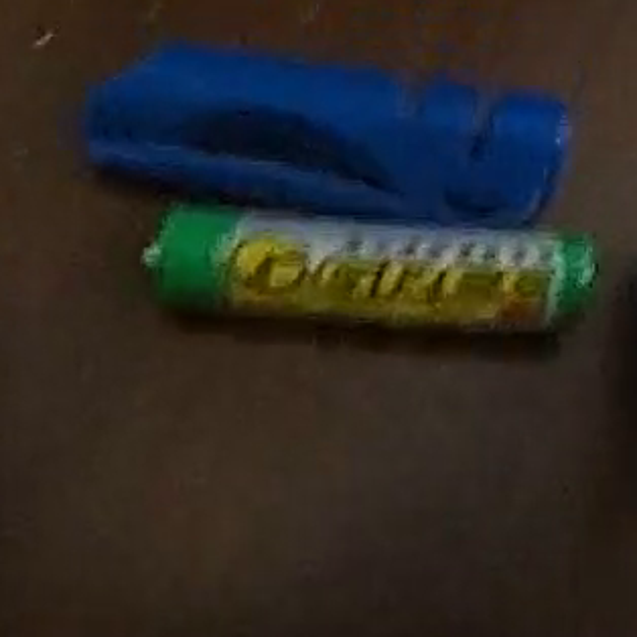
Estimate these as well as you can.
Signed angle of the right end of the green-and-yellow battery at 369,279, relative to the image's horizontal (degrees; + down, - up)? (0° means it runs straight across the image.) 4
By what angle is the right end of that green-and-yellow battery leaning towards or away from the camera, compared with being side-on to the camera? towards the camera by 1 degree
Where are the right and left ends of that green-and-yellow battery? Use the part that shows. 596,289 and 143,259
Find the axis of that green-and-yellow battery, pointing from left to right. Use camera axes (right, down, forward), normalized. [1.00, 0.08, -0.06]
